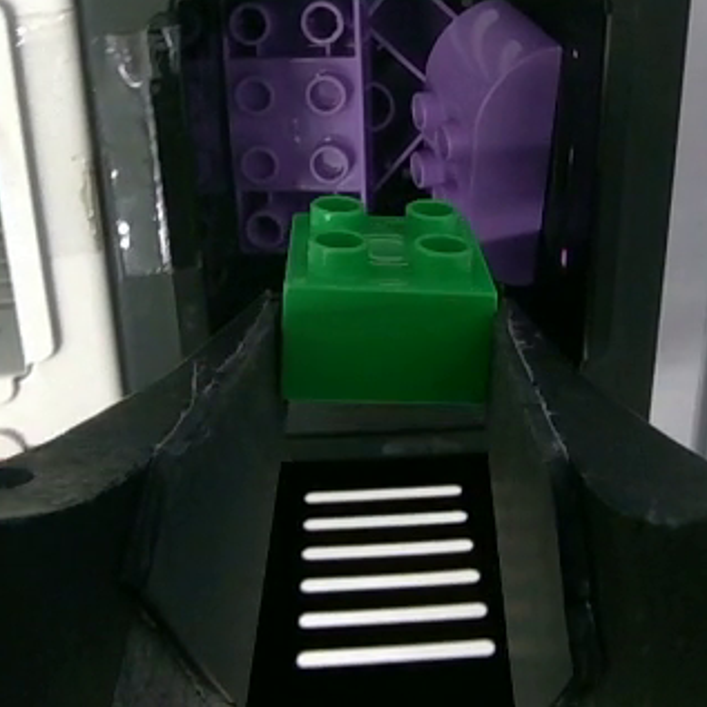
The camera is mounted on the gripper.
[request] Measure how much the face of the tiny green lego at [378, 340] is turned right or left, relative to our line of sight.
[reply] 0°
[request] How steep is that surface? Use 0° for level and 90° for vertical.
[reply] 3°
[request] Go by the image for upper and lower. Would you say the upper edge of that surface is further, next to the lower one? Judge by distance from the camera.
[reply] no
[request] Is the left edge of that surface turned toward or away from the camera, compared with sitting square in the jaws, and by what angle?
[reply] 3° toward the camera
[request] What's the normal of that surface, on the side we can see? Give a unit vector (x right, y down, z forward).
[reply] x=-0.03, y=0.47, z=-0.88
